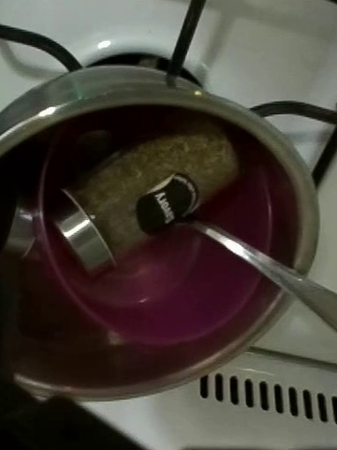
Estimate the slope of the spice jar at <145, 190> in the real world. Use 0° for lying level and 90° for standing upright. 22°
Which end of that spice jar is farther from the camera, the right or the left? right
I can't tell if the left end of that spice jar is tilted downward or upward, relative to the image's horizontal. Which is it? down
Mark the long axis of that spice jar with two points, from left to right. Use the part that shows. <66, 244> and <226, 133>
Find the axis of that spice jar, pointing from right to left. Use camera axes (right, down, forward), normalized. [-0.80, 0.57, -0.19]
